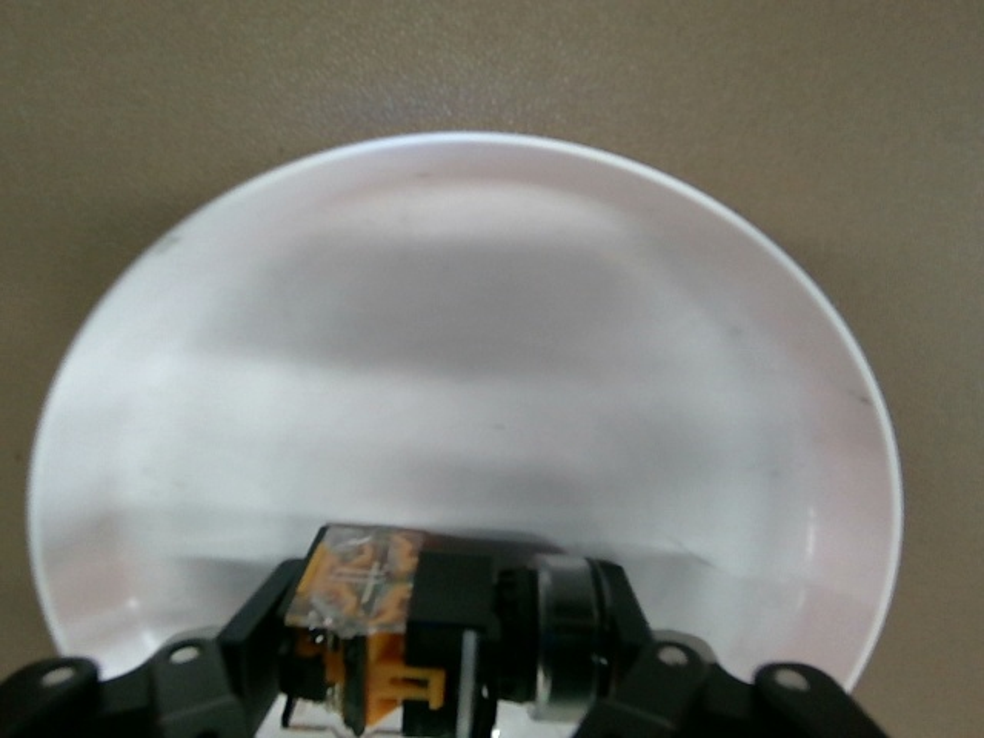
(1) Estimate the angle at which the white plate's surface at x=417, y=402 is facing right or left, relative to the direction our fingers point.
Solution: 1° right
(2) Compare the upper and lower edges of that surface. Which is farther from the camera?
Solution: the lower edge
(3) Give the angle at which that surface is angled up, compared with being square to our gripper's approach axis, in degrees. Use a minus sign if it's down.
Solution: -11
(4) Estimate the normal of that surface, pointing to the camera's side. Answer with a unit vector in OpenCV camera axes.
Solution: [0.02, 0.31, -0.95]
